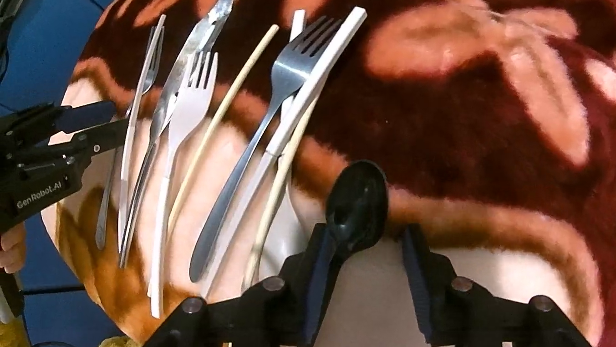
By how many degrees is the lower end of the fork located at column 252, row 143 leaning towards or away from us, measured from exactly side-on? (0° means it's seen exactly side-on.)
6° away
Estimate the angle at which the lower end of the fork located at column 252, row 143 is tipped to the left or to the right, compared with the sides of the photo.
27° left
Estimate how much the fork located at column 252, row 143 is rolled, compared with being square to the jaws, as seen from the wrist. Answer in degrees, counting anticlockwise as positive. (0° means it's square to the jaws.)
-29
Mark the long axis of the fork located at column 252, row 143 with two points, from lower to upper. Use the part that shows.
column 193, row 281 and column 331, row 14
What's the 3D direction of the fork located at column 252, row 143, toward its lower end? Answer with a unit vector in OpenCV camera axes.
[-0.47, 0.88, 0.08]
